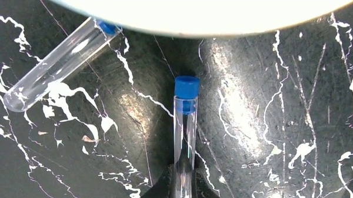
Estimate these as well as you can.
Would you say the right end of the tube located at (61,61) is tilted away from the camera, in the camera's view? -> no
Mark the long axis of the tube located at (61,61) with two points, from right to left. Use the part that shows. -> (111,17) and (8,108)
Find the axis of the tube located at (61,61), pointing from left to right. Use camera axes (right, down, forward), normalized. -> [0.81, -0.56, -0.18]
